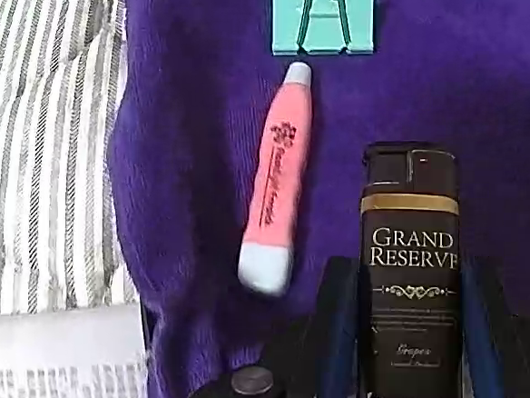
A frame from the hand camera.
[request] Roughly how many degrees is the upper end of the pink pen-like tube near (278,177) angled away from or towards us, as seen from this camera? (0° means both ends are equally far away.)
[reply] 29° away
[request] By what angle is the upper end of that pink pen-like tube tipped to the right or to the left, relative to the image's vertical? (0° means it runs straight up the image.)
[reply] 10° right
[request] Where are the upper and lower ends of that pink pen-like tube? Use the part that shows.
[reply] (301,62) and (259,293)
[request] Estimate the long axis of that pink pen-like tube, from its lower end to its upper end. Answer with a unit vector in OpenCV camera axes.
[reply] [0.17, -0.89, 0.43]
